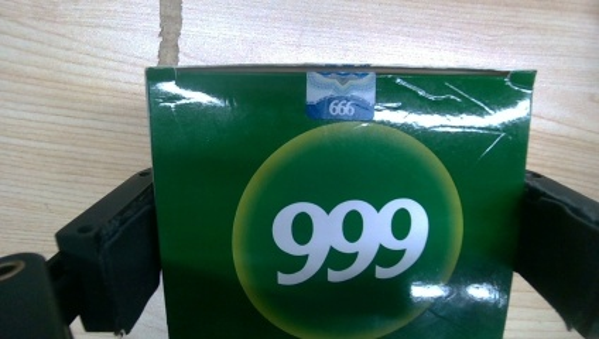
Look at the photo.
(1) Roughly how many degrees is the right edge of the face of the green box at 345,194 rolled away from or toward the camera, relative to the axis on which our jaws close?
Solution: Away by 3°
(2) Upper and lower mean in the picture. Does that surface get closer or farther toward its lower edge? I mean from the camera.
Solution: Farther
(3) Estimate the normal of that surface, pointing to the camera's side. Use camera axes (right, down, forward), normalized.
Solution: [0.06, 0.17, -0.98]
